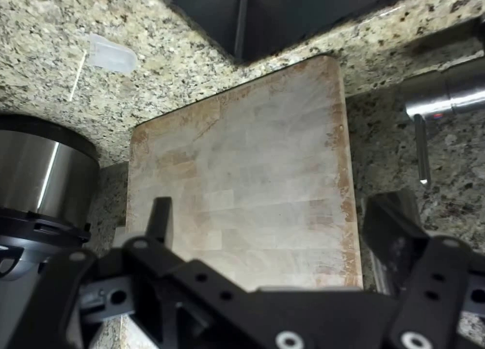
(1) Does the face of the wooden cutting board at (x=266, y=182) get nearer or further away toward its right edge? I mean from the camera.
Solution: Nearer
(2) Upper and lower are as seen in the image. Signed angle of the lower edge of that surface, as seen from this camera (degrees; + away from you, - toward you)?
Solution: -10
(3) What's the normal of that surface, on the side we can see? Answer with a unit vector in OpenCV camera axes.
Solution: (-0.60, -0.17, -0.78)
